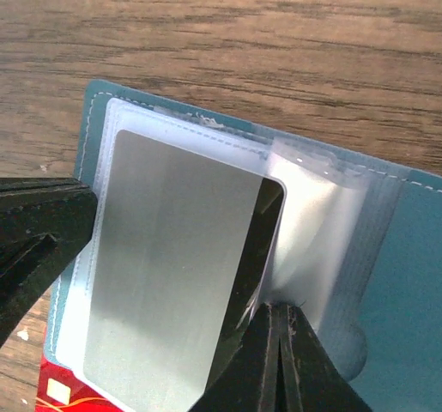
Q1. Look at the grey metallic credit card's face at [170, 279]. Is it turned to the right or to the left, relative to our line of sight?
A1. Left

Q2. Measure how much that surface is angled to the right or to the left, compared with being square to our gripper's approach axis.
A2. 20 deg left

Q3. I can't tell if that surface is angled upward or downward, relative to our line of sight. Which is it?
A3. Down

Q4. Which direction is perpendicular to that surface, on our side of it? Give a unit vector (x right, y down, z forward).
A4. x=-0.48, y=0.10, z=-0.87

